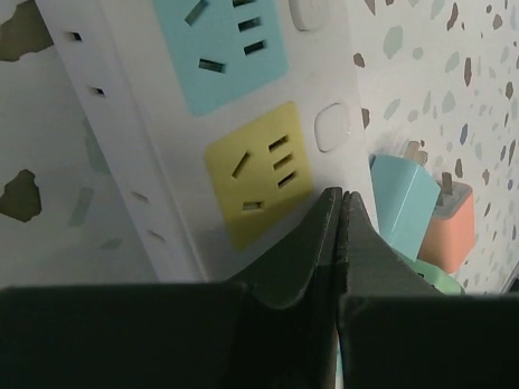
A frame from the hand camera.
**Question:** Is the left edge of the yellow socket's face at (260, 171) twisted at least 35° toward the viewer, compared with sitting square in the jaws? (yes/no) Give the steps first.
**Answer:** Normal (right, down, forward): [0.66, 0.25, -0.71]
Line between the fingertips: [0.98, 0.02, -0.22]
Result: yes

